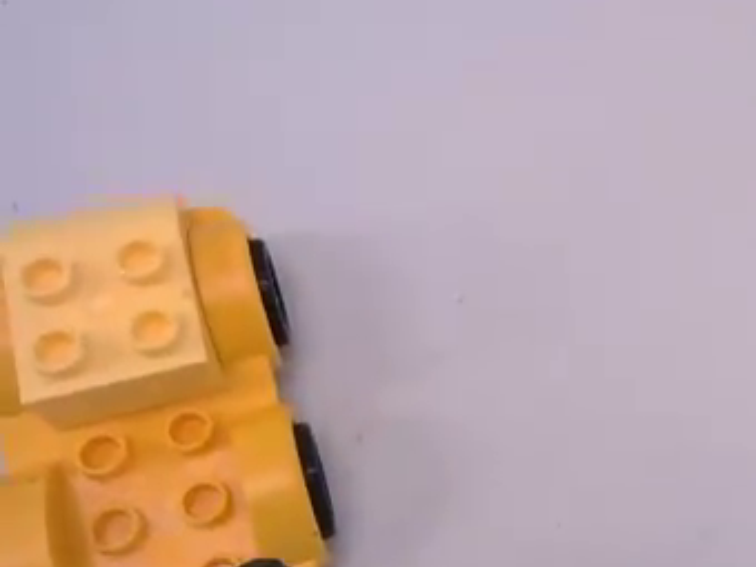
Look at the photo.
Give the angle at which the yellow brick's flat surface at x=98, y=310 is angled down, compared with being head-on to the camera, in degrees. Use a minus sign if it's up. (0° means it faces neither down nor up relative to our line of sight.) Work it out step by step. Normal (right, down, forward): [0.00, -0.37, -0.93]
Result: -21
